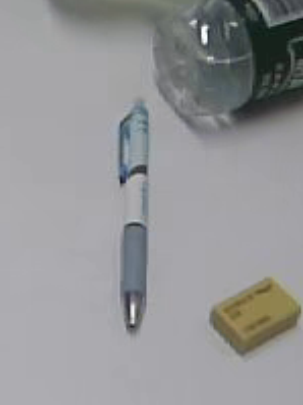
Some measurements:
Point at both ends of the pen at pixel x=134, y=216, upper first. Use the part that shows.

x=132, y=100 and x=135, y=330

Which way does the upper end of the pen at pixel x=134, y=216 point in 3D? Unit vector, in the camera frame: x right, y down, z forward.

(-0.02, -0.69, 0.72)

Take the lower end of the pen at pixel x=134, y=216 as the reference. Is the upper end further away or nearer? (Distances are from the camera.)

further away

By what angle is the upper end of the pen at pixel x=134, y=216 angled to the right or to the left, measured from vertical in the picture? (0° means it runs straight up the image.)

left by 1 degree

